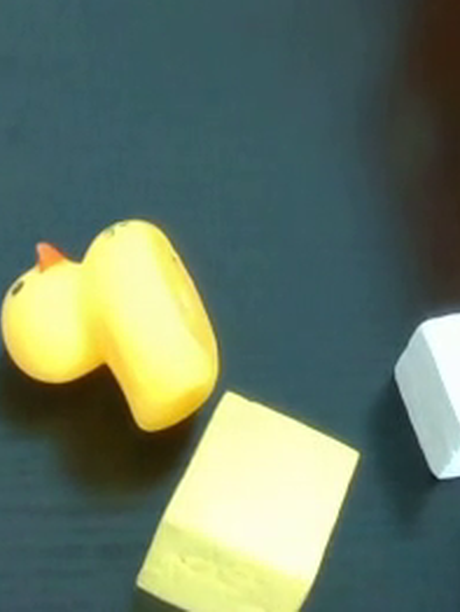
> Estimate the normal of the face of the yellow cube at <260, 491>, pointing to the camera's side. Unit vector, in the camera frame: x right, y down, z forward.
(0.20, -0.55, -0.81)
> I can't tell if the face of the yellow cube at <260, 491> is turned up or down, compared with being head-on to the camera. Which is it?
Up
